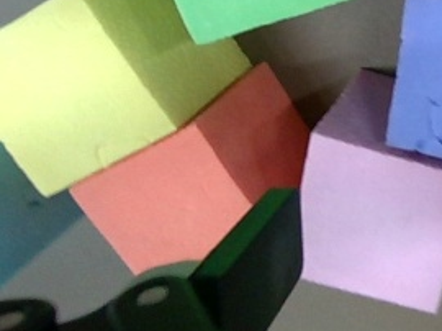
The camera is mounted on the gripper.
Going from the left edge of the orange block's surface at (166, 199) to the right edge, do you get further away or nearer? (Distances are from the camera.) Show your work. Normal (right, down, forward): x=-0.43, y=0.50, z=-0.76
Result: nearer
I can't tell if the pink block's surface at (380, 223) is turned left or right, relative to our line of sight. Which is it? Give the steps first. Normal (right, down, forward): x=-0.44, y=0.48, z=-0.76
Result: left
